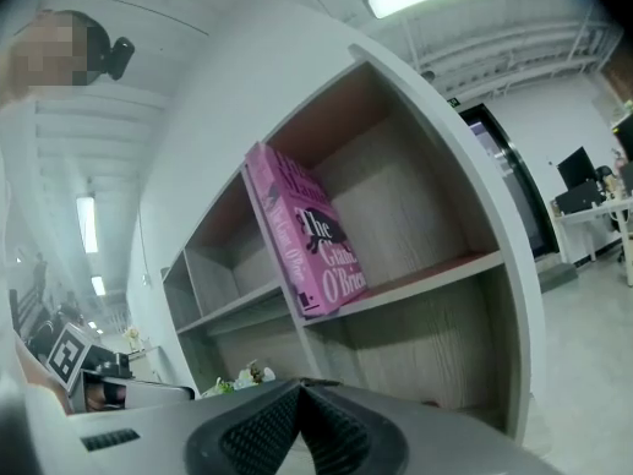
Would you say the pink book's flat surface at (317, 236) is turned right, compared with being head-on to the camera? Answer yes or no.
Yes.

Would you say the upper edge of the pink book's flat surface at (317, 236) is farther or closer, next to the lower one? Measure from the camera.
Farther.

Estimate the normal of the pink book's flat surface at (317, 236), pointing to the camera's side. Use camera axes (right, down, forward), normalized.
(0.78, -0.46, -0.42)

